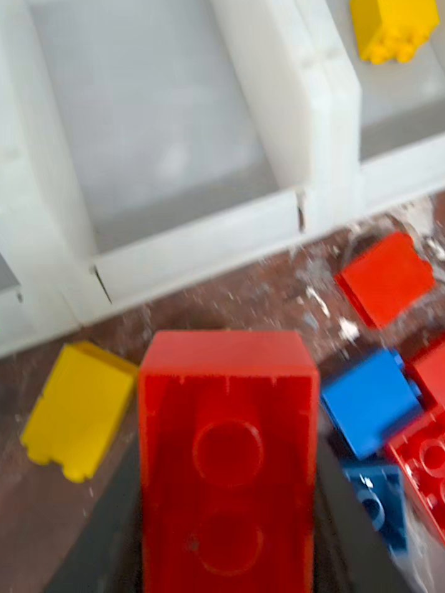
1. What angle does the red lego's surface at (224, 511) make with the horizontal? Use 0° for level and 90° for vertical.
15°
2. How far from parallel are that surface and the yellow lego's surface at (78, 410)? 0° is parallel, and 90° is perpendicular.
15°
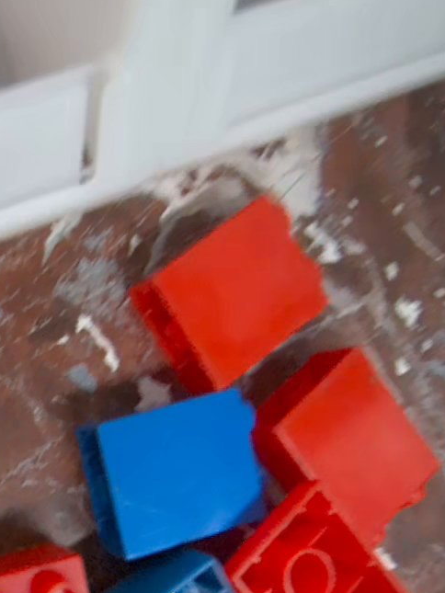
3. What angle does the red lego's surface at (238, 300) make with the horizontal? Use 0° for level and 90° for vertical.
0°
